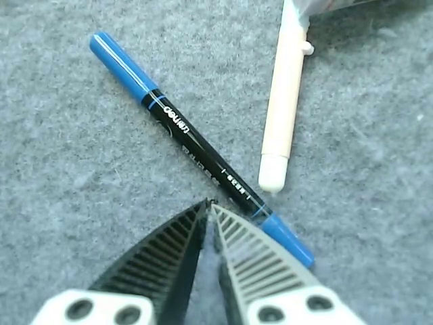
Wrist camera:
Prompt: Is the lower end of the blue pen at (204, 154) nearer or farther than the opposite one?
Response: Nearer.

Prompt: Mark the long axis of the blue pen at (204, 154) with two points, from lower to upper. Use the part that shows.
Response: (309, 267) and (93, 35)

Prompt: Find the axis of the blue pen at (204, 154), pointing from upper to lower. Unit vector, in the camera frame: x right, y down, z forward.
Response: x=0.68, y=0.73, z=-0.12

